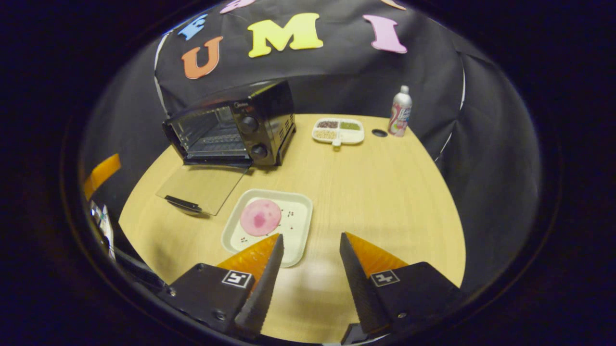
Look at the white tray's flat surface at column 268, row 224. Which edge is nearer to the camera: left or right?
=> right
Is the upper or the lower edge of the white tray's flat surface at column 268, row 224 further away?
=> upper
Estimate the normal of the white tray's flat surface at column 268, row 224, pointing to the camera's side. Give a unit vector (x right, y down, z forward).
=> [-0.07, -0.67, -0.74]
